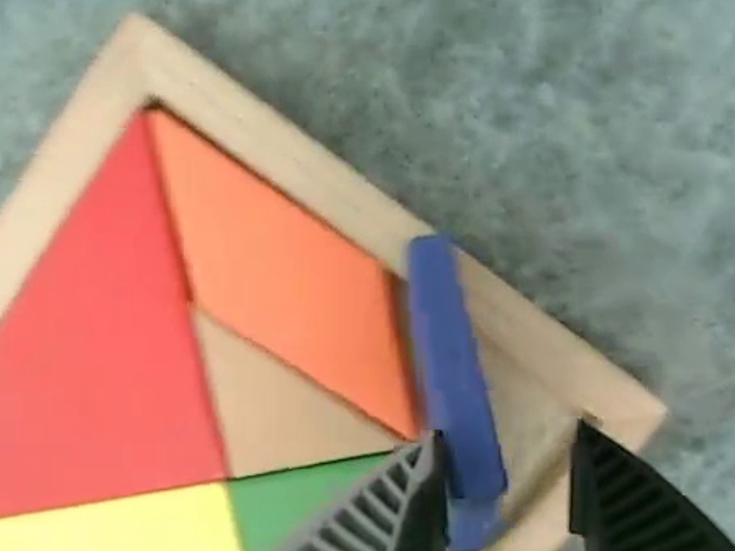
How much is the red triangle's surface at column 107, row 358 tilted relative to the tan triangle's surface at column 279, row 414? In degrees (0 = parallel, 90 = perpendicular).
2 deg
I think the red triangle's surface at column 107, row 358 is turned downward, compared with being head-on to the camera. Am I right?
yes
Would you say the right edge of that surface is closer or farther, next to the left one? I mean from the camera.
closer
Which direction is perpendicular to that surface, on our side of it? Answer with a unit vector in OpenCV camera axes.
[-0.16, 0.10, -0.98]
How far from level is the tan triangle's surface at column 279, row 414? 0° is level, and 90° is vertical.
3 deg
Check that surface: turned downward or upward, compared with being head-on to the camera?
downward
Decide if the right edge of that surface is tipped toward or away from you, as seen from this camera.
toward me
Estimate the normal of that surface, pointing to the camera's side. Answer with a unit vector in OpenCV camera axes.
[-0.12, 0.12, -0.99]
